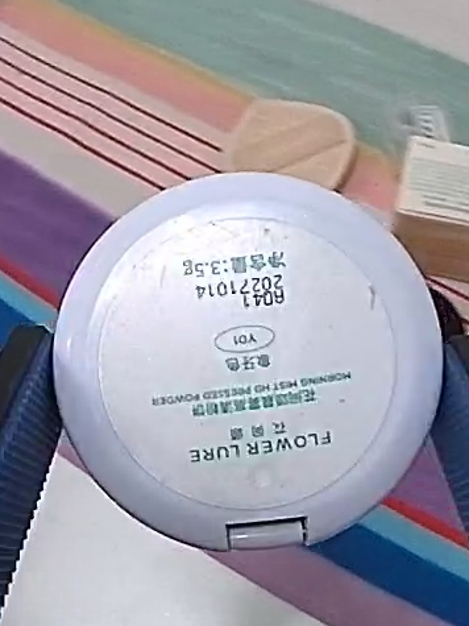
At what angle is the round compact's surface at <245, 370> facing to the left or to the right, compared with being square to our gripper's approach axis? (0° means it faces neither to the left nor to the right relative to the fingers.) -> 1° left
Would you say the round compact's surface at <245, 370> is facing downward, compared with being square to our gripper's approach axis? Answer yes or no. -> No
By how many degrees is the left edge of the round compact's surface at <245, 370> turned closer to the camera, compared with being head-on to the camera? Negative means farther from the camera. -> 0
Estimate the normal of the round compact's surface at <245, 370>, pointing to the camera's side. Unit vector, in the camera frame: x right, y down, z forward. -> x=-0.01, y=-0.18, z=-0.98
